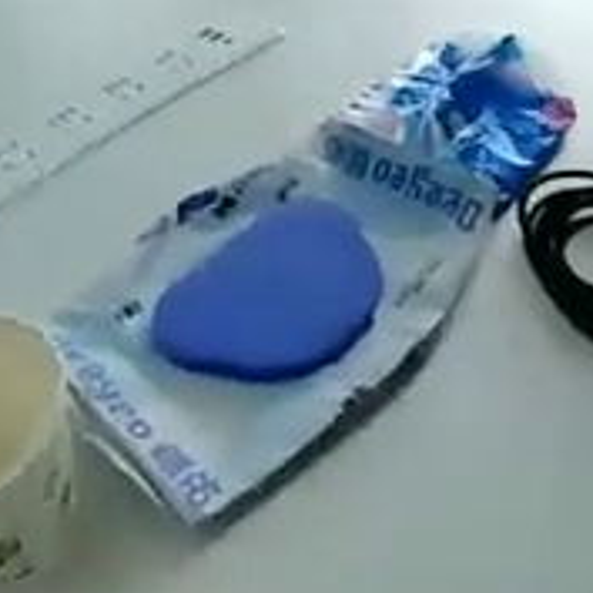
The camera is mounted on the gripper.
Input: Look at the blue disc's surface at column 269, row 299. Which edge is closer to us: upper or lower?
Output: lower
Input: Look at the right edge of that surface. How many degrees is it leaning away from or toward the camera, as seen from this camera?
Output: away by 3 degrees
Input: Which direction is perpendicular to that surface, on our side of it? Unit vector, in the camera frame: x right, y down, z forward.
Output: (0.07, -0.67, -0.74)
